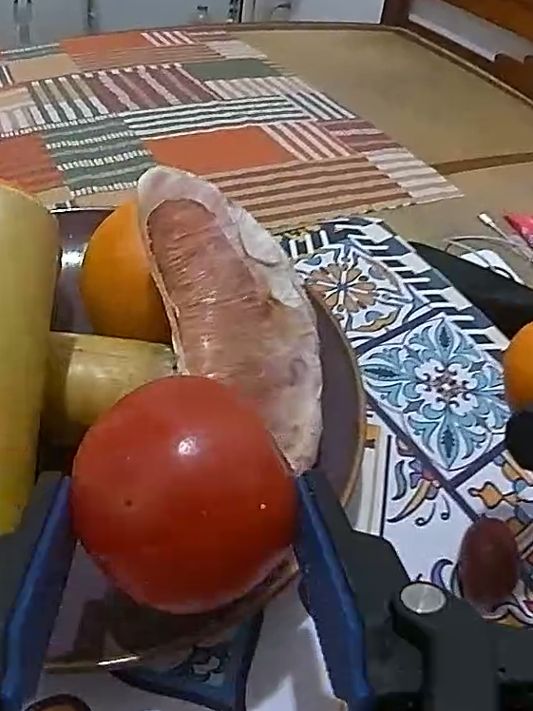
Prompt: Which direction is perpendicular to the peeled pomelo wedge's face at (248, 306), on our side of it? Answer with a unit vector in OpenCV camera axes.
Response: (0.30, -0.11, -0.95)

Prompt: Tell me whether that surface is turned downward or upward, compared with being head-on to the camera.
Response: Up.

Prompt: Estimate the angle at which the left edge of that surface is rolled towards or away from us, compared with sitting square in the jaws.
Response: 9° towards.

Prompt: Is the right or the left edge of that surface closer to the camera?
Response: Left.

